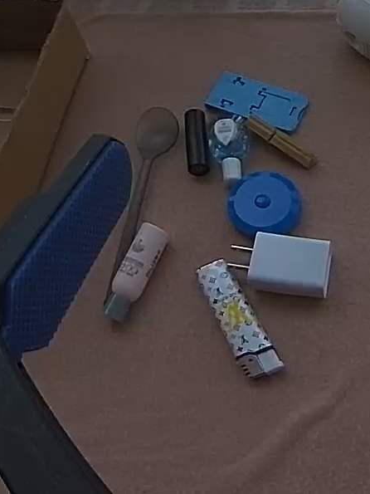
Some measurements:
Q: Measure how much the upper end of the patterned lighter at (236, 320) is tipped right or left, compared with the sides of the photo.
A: 27° left.
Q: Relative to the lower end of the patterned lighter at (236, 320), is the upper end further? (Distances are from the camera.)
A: Yes.
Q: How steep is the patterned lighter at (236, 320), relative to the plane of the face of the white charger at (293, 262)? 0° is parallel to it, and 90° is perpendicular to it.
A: 2°.
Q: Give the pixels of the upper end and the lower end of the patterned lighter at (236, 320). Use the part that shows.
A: (209, 263) and (267, 377)
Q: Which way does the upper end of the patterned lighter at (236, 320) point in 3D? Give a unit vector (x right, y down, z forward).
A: (-0.32, -0.83, 0.45)
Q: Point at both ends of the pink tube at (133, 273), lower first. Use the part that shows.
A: (109, 319) and (158, 227)
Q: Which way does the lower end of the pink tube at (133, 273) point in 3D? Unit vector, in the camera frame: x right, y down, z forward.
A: (-0.46, 0.88, -0.14)
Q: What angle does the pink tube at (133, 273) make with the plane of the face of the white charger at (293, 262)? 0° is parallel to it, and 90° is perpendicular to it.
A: 3°.
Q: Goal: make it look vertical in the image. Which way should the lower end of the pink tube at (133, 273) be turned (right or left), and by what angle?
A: Turn it 28° right.
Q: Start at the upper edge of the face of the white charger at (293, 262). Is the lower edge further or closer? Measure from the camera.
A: Closer.
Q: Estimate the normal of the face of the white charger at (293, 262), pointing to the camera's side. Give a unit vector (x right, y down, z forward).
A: (-0.26, -0.34, -0.90)
